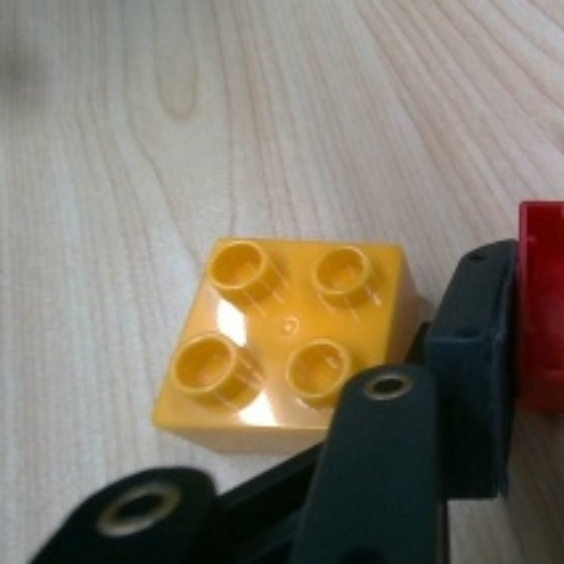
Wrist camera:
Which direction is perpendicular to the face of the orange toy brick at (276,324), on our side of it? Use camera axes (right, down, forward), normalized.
x=-0.32, y=-0.41, z=-0.85
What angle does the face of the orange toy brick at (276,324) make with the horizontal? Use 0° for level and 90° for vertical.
3°
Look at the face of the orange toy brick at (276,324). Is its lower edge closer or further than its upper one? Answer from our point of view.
Closer
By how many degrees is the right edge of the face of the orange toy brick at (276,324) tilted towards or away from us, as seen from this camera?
Towards us by 21°
